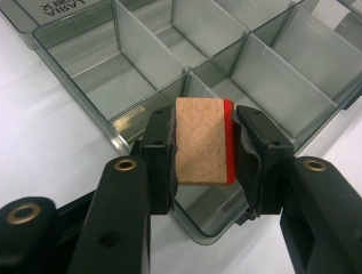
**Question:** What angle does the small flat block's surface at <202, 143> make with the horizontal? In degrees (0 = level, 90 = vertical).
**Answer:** 11°

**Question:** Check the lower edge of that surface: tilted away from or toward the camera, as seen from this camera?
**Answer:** toward

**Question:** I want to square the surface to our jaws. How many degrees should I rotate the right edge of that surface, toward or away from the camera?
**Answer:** turn it toward the camera by 2°

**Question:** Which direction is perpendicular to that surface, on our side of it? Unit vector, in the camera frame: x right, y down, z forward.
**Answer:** [0.00, -0.28, -0.96]

